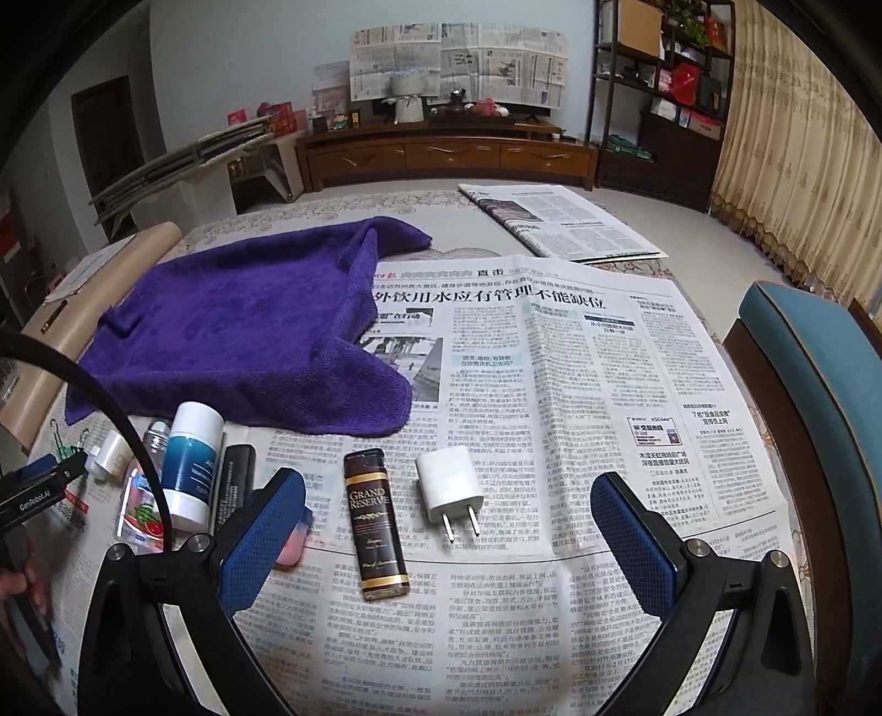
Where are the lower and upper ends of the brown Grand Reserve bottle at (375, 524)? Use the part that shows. (389, 598) and (363, 449)
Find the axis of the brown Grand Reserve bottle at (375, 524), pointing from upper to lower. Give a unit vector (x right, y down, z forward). x=0.23, y=0.70, z=-0.68
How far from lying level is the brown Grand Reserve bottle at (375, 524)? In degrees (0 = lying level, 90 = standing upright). 0°.
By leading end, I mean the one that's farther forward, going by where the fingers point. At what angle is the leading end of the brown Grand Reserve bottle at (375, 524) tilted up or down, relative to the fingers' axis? 34° up.
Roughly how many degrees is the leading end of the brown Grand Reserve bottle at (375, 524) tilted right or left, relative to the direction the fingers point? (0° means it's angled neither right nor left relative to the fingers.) 17° left.
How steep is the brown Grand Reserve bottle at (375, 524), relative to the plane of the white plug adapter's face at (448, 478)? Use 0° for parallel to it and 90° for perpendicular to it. 2°.
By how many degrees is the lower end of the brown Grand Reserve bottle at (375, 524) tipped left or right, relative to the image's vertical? 10° right.
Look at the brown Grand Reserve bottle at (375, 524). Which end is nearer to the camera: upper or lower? Lower.
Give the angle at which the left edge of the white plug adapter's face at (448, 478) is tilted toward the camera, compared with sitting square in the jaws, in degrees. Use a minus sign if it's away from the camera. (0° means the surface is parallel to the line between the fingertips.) -2
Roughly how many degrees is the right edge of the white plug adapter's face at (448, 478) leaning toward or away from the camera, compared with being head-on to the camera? 1° toward.
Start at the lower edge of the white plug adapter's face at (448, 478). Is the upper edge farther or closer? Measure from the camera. Farther.
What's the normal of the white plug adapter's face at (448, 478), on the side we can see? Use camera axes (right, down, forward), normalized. x=-0.04, y=-0.66, z=-0.75
